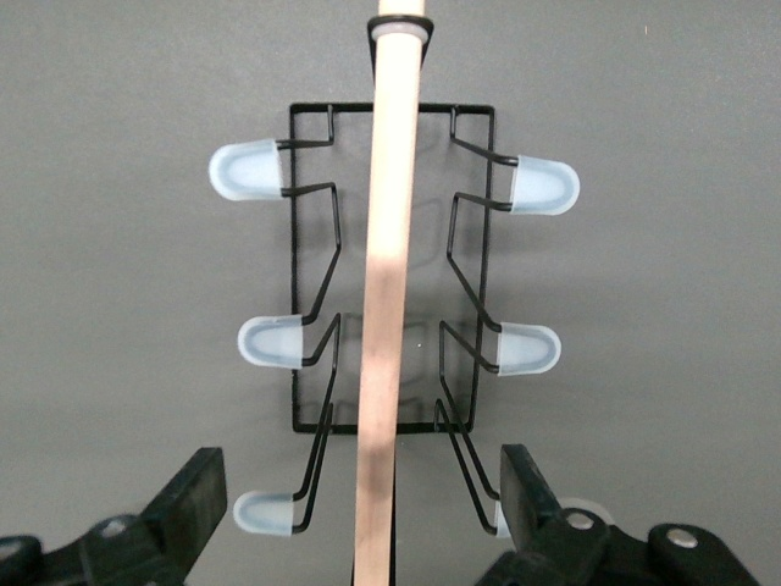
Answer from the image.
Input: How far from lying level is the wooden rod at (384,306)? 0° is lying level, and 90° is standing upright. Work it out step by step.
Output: Ends: lower (369,585); upper (399,32)
Axis, upper to lower (right, down, forward): (-0.06, 0.98, 0.20)
Up: (0.02, 0.19, -0.98)
Result: 1 degree
